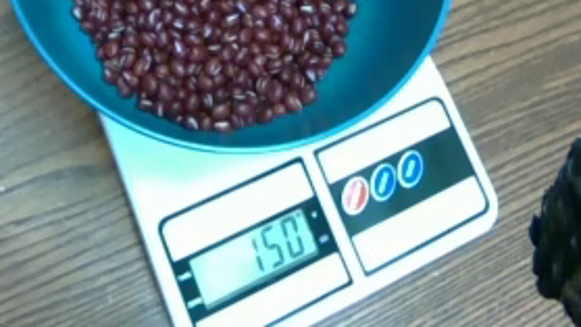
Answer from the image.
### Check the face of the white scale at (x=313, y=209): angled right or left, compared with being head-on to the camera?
right

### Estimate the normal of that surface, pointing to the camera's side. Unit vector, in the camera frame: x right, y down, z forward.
[0.26, -0.02, -0.96]

